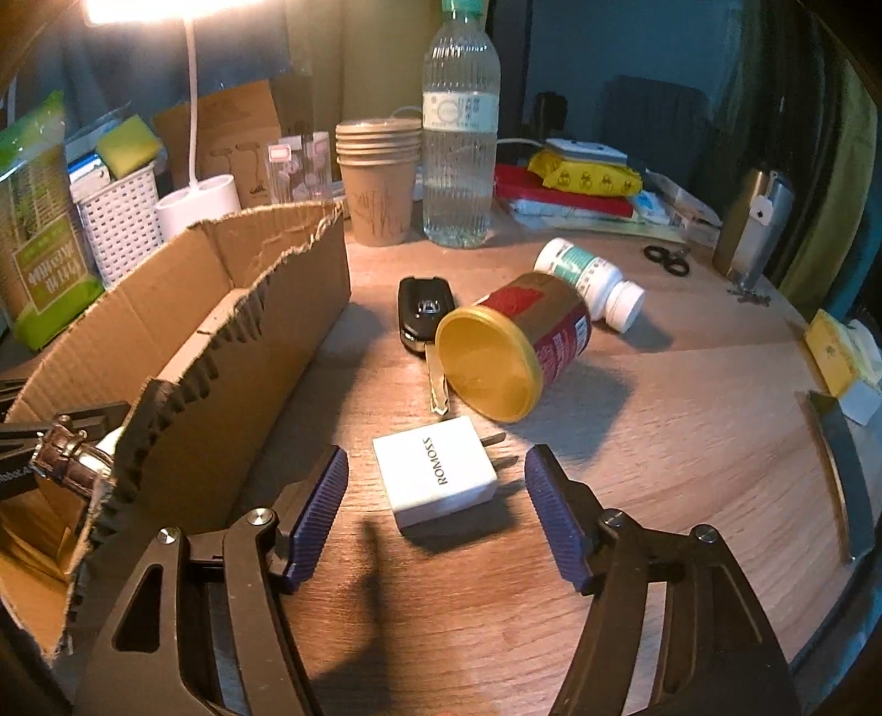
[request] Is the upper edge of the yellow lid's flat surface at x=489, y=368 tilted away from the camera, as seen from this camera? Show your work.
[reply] Normal (right, down, forward): x=-0.70, y=0.46, z=-0.55
Result: no
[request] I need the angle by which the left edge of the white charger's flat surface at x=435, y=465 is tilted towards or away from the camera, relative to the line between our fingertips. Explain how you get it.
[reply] Normal (right, down, forward): x=0.04, y=-0.71, z=-0.70
Line between the fingertips: x=1.00, y=0.00, z=0.02
Result: 2 degrees towards the camera
